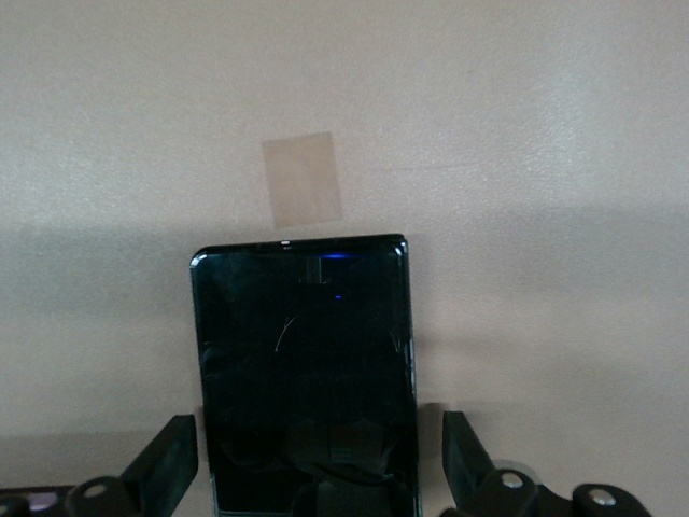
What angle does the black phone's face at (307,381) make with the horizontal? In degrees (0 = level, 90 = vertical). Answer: 2 deg
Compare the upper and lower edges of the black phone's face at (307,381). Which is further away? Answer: lower
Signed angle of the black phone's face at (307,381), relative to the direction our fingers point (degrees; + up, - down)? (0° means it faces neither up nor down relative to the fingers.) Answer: 0
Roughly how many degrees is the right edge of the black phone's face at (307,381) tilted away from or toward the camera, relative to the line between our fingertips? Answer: 1 deg toward
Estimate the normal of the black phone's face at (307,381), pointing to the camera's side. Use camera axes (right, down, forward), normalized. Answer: (-0.03, 0.08, -1.00)
